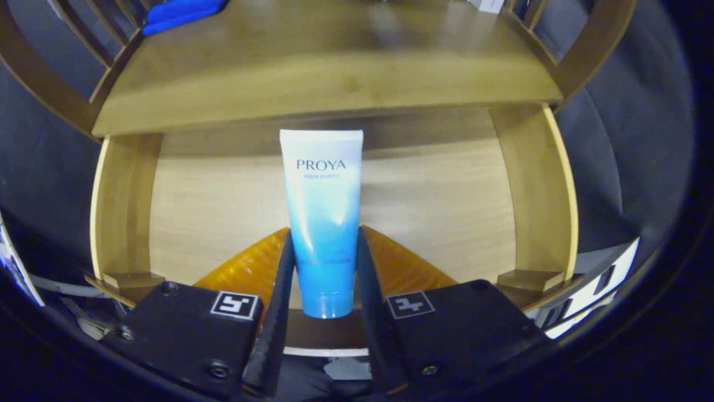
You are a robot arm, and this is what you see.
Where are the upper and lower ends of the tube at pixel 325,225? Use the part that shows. 320,128 and 330,318
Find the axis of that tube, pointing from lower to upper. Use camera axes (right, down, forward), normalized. [-0.03, -0.97, -0.22]
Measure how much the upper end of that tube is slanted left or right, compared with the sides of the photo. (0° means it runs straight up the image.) Left by 3°
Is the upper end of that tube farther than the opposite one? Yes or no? No
